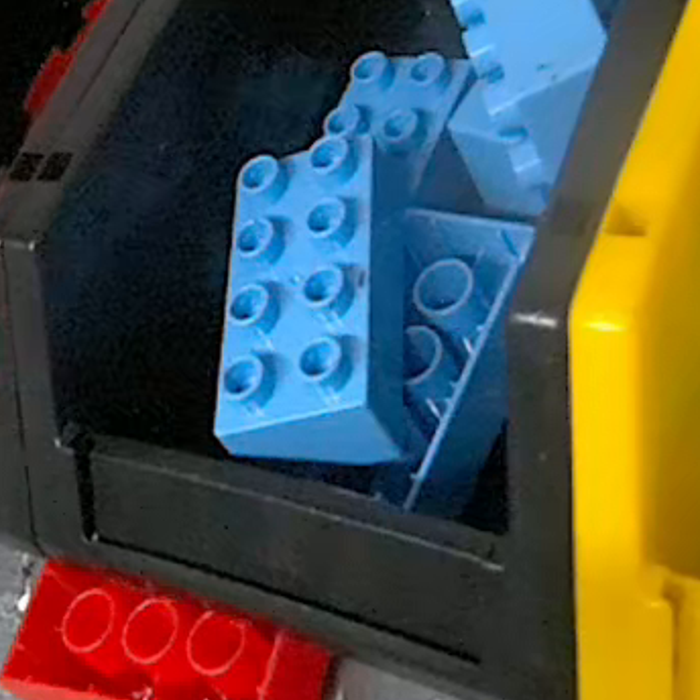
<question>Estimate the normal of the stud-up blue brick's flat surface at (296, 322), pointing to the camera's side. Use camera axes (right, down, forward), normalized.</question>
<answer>(-0.42, -0.51, -0.75)</answer>
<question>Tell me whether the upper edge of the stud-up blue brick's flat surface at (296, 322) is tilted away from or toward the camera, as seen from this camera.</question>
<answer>Away.</answer>
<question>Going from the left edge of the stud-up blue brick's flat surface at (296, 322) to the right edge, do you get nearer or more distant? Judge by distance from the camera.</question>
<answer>Nearer.</answer>
